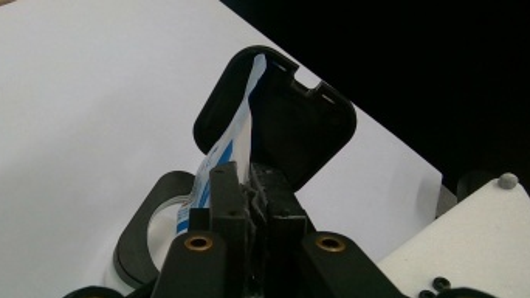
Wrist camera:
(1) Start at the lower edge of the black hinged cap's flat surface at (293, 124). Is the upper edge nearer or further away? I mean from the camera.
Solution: Nearer
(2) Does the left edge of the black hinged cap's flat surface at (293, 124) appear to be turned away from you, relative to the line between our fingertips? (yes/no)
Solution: Yes
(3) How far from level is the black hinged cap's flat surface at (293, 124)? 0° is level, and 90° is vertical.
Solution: 71 degrees
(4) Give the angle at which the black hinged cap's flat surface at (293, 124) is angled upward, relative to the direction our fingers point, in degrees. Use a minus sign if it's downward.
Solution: -12
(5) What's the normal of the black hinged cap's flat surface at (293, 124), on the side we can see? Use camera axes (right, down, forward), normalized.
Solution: x=-0.17, y=0.37, z=-0.91
